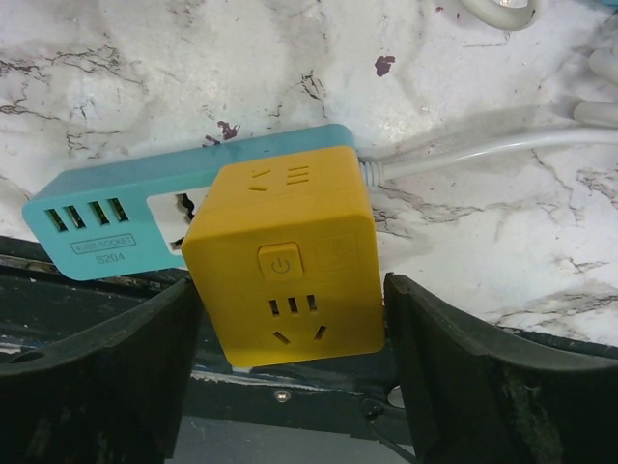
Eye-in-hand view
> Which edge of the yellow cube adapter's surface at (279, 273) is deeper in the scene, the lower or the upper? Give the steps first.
Normal (right, down, forward): [0.02, 0.50, -0.87]
Result: lower
